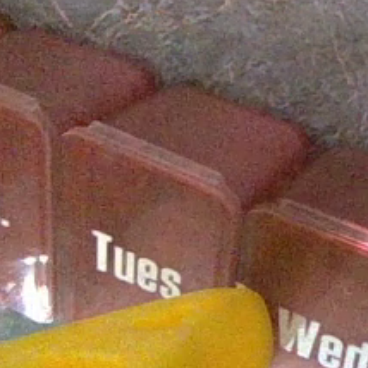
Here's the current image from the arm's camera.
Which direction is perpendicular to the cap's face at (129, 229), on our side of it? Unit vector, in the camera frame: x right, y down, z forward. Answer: x=-0.58, y=0.44, z=-0.68
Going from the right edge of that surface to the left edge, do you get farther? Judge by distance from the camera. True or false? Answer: True.
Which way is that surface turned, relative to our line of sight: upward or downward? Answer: Down.
